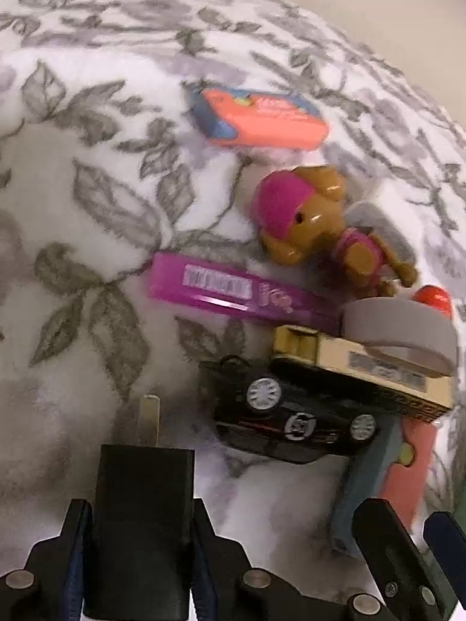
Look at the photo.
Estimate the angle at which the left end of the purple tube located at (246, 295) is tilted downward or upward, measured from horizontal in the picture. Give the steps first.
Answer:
Ends: left (150, 276); right (341, 321)
Result: 13 degrees upward
